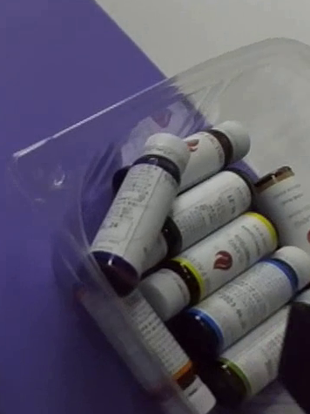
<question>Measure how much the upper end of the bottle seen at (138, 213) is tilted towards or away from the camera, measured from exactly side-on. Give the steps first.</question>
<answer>Ends: upper (173, 135); lower (104, 289)
Axis, lower to upper (right, down, forward): x=0.31, y=-0.76, z=0.57
Result: 34° away</answer>
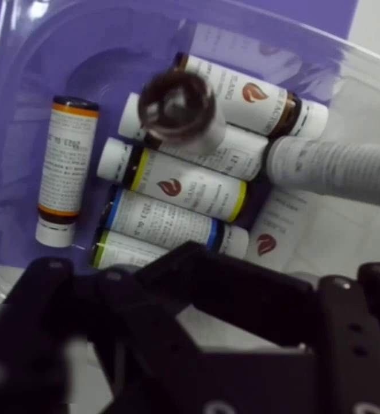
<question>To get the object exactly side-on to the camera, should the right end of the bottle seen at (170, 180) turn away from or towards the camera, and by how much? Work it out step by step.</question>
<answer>Ends: right (242, 206); left (101, 155)
Axis, left to right (right, down, forward): x=0.93, y=0.34, z=0.14
Result: Turn it 4° towards the camera</answer>
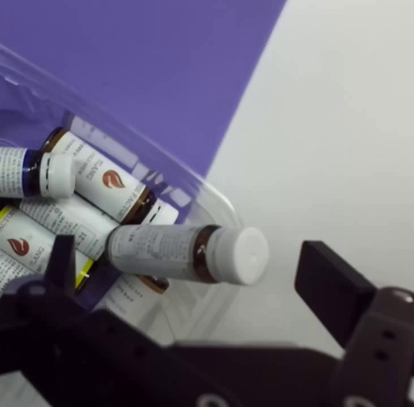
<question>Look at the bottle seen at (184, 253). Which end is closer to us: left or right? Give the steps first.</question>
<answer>Ends: left (106, 246); right (268, 260)
Axis, right to left (right, down, forward): x=-0.83, y=0.02, z=0.55
Result: Right</answer>
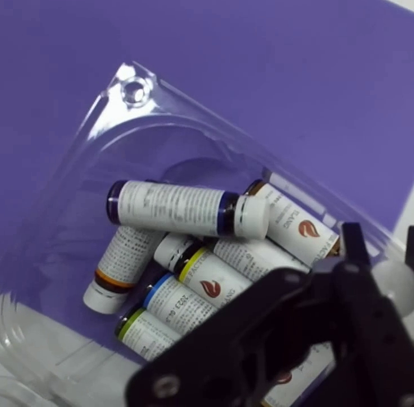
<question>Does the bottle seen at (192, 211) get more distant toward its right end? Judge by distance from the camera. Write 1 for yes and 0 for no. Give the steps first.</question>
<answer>Ends: right (269, 218); left (106, 202)
Axis, left to right (right, down, forward): x=0.95, y=0.09, z=-0.29
Result: 0</answer>
